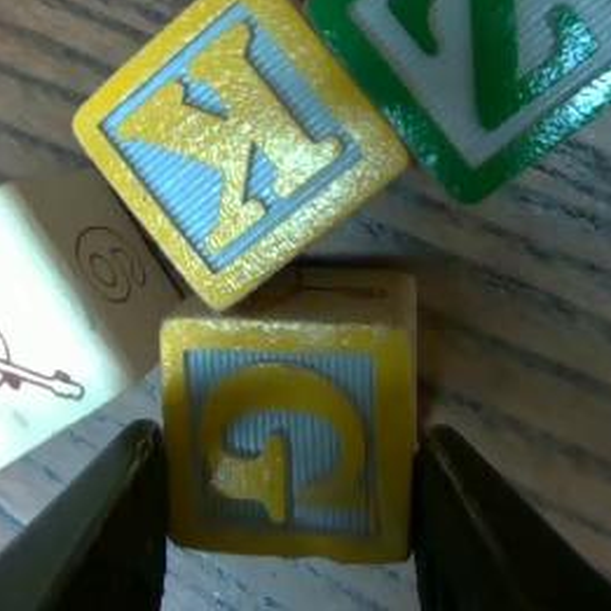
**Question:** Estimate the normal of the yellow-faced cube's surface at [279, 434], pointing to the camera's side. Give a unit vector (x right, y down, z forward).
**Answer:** (-0.12, 0.23, -0.97)

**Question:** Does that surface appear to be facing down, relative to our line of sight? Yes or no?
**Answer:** yes

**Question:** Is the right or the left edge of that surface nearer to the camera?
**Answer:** the right edge

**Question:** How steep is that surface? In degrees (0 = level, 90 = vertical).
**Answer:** 2 degrees

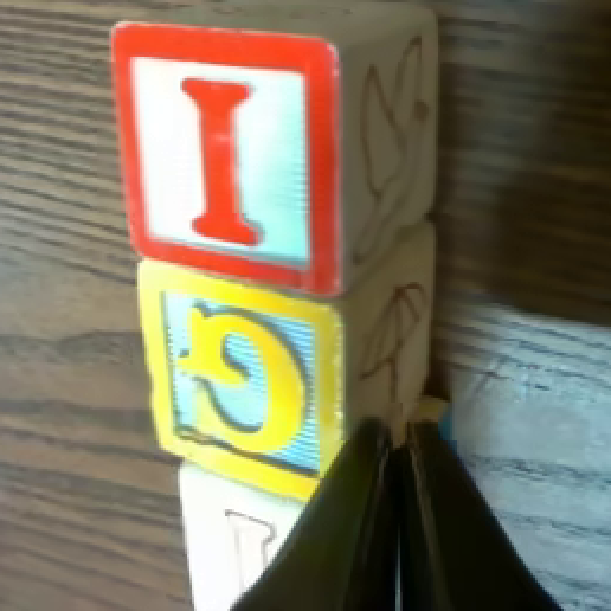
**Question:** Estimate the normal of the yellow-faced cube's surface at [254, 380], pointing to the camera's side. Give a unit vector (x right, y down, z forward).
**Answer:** (-0.47, 0.42, -0.78)

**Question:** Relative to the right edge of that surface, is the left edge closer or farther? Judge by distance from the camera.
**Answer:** farther

